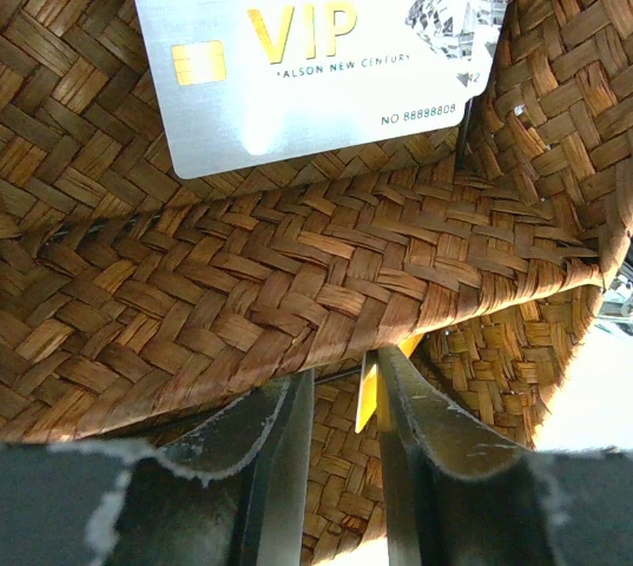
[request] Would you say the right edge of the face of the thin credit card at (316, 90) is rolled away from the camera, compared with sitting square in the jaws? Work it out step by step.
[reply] Normal (right, down, forward): [0.37, 0.58, -0.73]
Line between the fingertips: [1.00, 0.00, -0.06]
Result: yes
